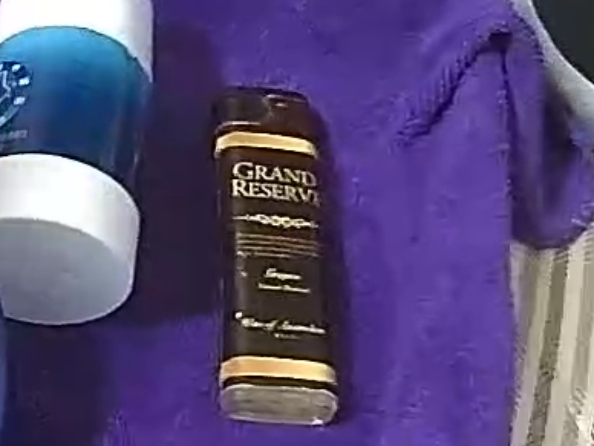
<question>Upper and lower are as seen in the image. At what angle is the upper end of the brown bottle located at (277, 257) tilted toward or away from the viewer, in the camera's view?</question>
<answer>Away by 35 degrees.</answer>
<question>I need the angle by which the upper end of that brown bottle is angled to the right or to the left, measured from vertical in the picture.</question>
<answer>Left by 3 degrees.</answer>
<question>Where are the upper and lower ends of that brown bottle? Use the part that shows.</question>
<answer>(263, 86) and (284, 429)</answer>
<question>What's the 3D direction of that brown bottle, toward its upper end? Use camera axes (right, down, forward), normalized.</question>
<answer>x=-0.07, y=-0.81, z=0.59</answer>
